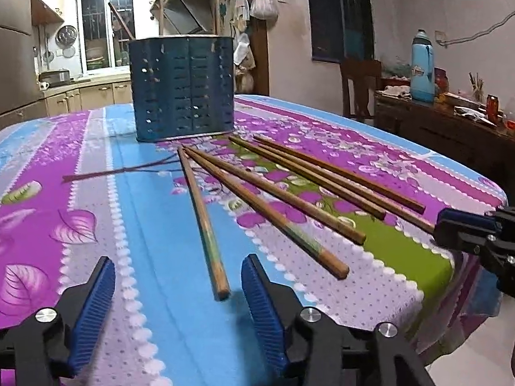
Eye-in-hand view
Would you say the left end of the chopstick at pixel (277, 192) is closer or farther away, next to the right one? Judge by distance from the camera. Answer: farther away
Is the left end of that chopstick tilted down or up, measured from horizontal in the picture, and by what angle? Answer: up by 28°
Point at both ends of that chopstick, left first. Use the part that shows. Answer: (186, 146) and (365, 240)
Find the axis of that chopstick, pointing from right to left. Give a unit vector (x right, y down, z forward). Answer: (-0.66, -0.36, 0.65)
